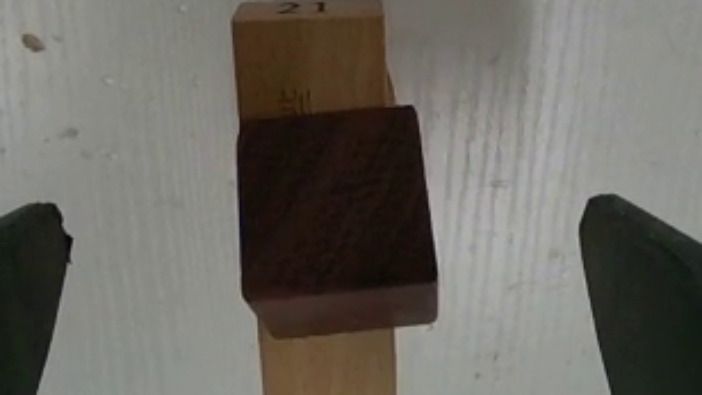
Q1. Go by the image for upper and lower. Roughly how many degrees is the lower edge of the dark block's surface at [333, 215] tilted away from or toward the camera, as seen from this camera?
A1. Toward the camera by 8 degrees.

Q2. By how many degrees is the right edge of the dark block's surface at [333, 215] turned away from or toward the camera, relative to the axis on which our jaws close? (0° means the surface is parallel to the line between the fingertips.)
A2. Toward the camera by 2 degrees.

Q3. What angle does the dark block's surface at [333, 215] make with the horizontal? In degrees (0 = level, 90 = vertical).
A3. 34 degrees.

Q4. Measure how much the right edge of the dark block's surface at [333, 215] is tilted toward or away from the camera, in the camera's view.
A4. Toward the camera by 3 degrees.

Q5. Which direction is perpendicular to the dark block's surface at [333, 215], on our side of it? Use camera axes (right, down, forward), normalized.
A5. [-0.04, -0.17, -0.99]

